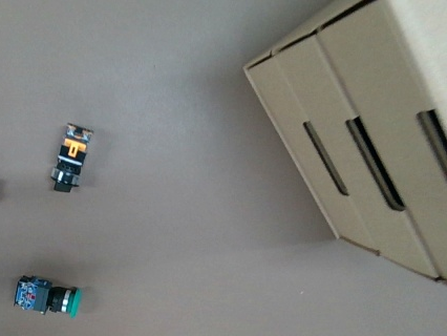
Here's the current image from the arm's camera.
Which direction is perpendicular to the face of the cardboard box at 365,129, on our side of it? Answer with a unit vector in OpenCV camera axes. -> (-0.82, 0.55, -0.17)
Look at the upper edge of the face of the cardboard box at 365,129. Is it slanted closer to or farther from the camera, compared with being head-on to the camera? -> closer
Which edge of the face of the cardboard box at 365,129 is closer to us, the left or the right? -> right
